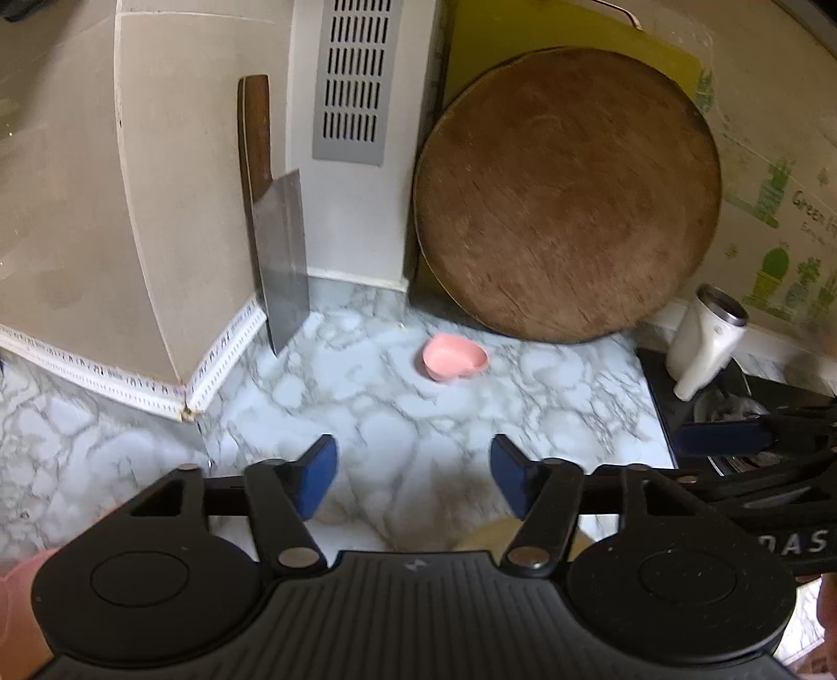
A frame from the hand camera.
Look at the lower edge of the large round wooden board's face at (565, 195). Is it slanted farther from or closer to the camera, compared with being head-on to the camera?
farther
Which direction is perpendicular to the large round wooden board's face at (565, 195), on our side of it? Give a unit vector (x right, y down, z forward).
(-0.03, 0.66, -0.75)
